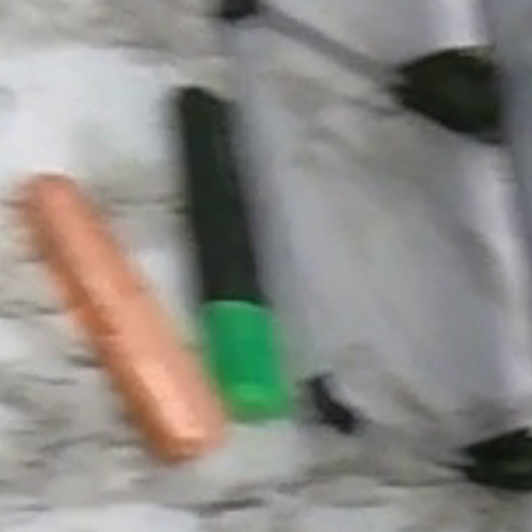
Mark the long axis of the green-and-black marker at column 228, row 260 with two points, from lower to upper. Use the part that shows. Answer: column 256, row 421 and column 197, row 87
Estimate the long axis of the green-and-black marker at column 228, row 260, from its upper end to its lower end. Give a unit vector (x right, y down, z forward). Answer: [0.13, 0.89, -0.44]
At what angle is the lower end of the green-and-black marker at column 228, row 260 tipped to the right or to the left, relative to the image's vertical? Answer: To the right by 10 deg
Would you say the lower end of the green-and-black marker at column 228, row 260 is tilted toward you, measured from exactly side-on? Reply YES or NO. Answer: YES
